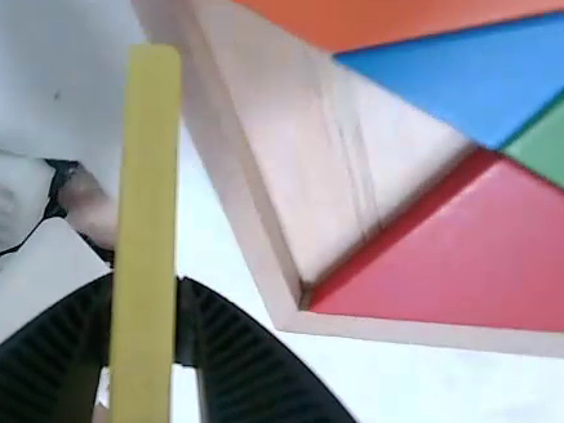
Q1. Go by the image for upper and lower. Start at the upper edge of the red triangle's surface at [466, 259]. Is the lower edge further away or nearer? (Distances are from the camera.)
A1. further away

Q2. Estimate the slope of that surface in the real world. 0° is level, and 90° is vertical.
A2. 3°

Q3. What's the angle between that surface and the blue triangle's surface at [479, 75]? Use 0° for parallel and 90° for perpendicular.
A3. 2°

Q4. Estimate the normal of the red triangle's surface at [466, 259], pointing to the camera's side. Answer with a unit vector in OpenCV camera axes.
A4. x=-0.21, y=0.62, z=-0.75

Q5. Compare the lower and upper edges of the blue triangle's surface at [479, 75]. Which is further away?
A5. lower

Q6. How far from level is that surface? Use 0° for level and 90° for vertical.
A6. 2°

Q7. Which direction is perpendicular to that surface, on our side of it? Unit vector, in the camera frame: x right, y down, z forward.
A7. x=-0.24, y=0.60, z=-0.76

